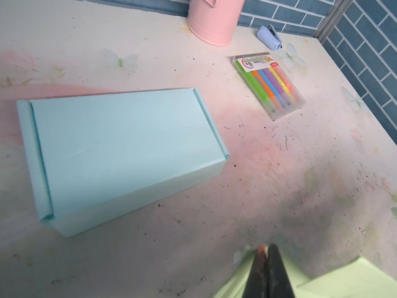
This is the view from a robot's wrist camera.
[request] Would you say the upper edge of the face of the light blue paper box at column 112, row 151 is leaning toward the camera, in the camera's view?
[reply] No
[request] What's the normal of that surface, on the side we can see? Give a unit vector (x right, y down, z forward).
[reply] [0.19, -0.47, -0.86]
